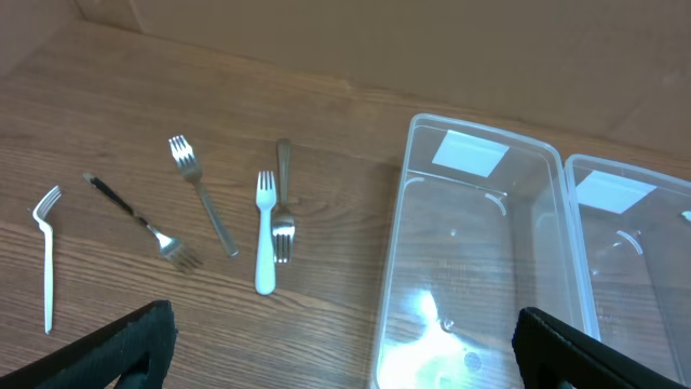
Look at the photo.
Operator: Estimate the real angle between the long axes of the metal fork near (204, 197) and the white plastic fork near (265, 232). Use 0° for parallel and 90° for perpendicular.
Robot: 27 degrees
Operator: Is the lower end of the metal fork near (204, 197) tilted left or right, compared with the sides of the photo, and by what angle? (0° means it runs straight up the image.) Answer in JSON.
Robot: {"direction": "right", "degrees": 27}
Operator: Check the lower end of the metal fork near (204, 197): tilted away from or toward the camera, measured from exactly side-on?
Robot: toward
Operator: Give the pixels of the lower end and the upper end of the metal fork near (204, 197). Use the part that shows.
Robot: (234, 255) and (174, 136)
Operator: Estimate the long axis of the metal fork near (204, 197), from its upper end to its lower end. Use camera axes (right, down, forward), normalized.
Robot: [0.54, 0.76, -0.37]
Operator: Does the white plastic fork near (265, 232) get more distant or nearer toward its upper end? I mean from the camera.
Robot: more distant
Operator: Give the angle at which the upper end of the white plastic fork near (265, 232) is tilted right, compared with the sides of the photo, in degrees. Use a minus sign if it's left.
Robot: 0
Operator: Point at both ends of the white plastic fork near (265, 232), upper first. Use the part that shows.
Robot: (266, 171) and (265, 294)
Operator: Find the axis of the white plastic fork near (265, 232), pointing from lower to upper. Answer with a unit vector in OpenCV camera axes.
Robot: [-0.12, -0.83, 0.54]
